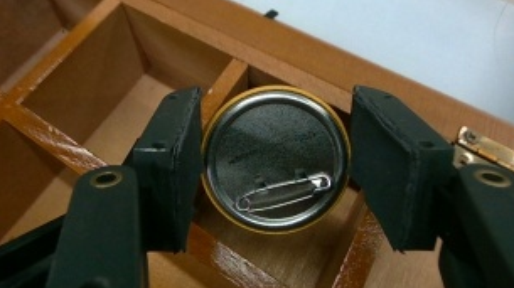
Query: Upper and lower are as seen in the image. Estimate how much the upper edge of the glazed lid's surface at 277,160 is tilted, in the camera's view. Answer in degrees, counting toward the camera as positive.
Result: 6
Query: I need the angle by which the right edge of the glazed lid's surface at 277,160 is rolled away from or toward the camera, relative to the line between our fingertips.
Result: 3° toward the camera.
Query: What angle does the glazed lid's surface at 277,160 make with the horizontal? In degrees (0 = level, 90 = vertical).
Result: 25°.
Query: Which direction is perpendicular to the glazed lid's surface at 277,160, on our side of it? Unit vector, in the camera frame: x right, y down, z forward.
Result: (-0.02, 0.05, -1.00)
